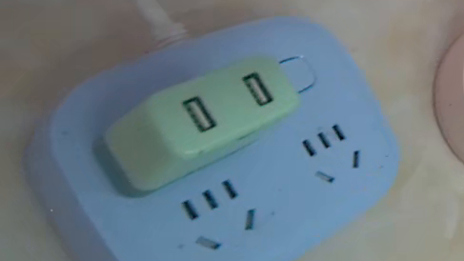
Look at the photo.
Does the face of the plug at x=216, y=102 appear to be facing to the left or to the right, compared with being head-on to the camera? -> Right.
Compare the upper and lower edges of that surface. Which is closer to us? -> Lower.
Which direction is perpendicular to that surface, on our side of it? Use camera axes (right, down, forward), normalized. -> [0.29, -0.28, -0.91]
